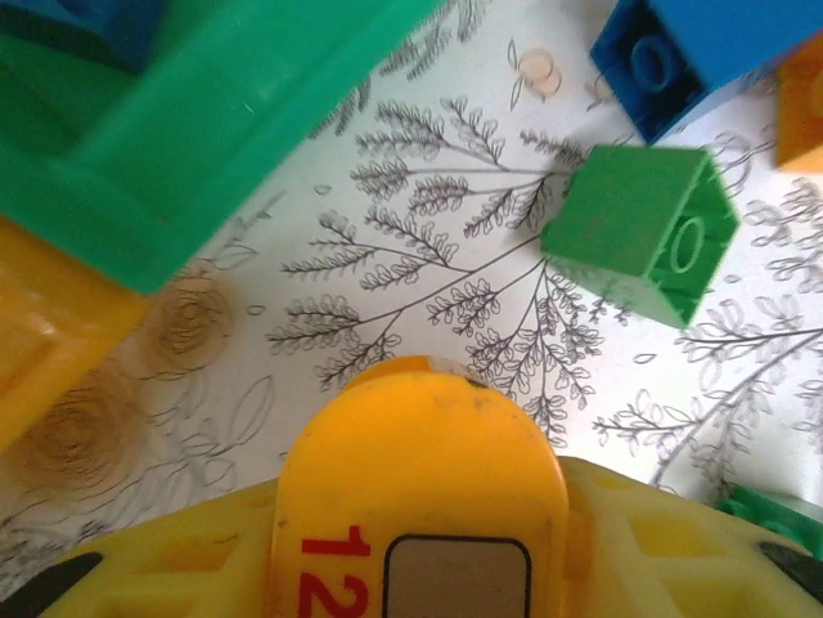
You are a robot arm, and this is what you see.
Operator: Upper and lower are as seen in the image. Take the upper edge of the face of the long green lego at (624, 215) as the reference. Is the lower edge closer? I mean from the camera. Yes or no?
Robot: Yes
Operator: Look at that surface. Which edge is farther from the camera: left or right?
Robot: The left edge
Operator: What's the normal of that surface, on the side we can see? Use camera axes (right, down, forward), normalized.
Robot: [-0.67, -0.38, -0.64]
